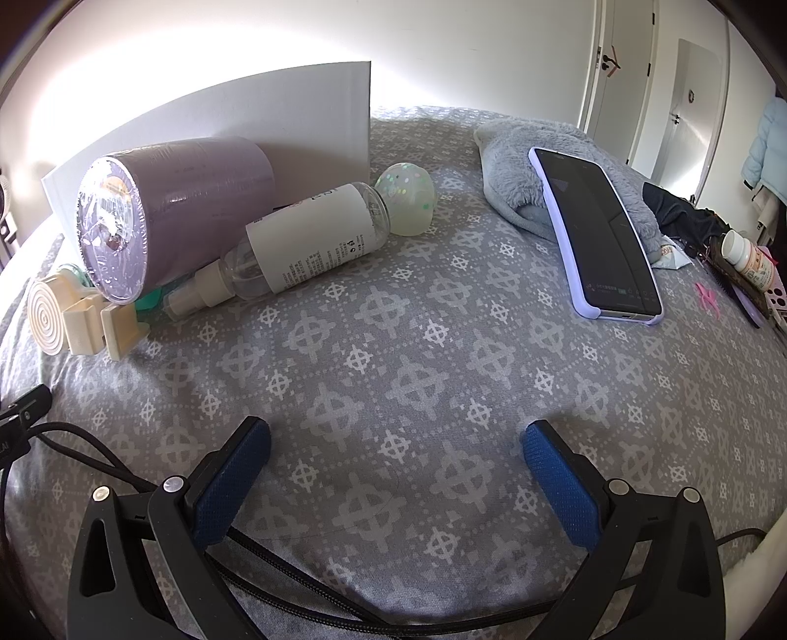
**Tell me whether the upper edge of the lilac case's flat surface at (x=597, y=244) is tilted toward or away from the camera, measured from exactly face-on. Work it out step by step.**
Normal (right, down, forward): (-0.04, -0.42, -0.91)
Result: Away from the camera

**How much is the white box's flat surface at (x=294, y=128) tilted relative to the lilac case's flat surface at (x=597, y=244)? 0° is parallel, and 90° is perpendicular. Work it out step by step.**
Normal (right, down, forward): (0.37, 0.71, -0.60)
Other normal: (-0.04, -0.42, -0.91)
Result: 77°

